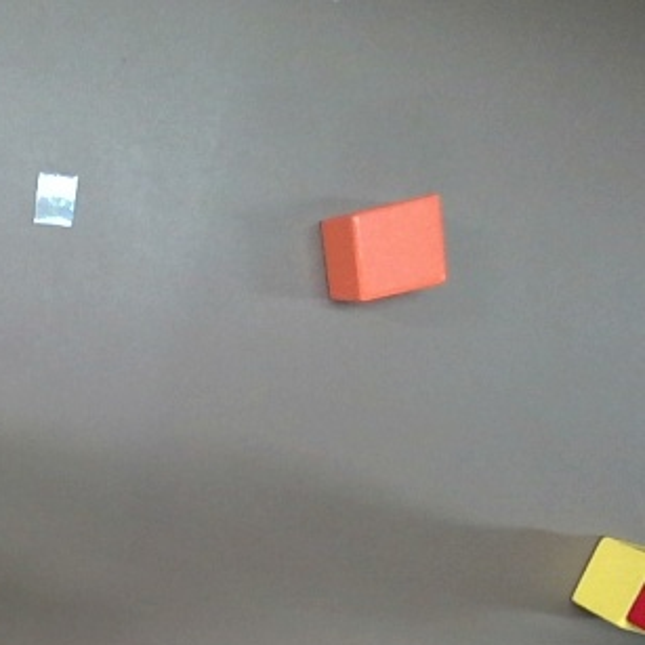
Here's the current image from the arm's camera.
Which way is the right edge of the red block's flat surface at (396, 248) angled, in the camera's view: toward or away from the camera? Away.
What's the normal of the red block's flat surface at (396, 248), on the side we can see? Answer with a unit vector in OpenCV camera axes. x=0.31, y=0.15, z=-0.94
